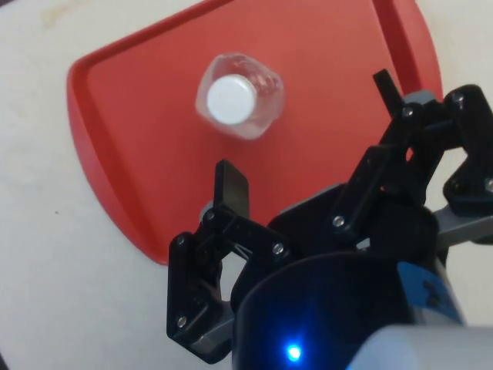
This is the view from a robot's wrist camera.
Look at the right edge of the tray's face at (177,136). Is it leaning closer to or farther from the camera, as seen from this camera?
closer to the camera
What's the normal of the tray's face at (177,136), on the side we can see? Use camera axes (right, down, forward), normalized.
x=-0.09, y=0.21, z=-0.97
